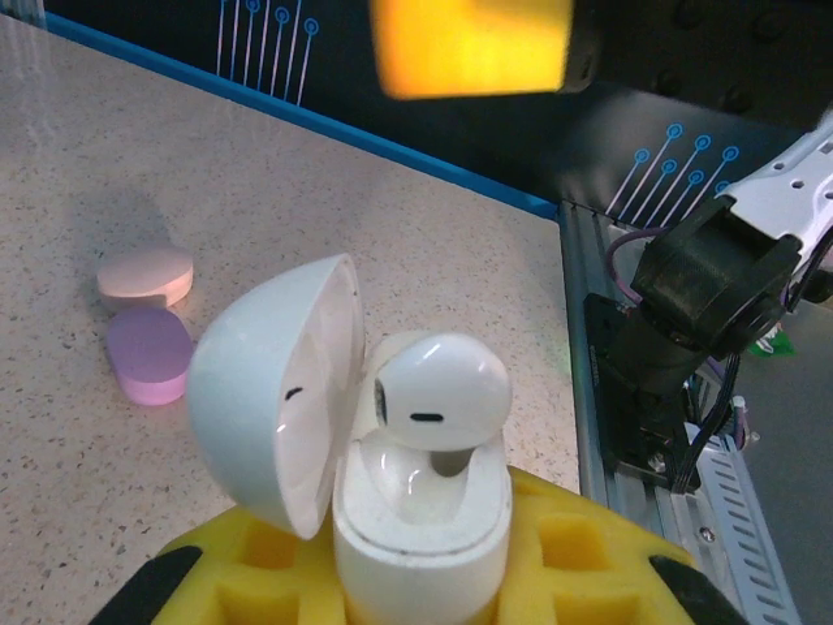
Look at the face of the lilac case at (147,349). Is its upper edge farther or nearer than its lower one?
Farther

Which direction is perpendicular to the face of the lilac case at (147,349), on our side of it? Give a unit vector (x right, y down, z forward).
[0.31, -0.70, -0.64]

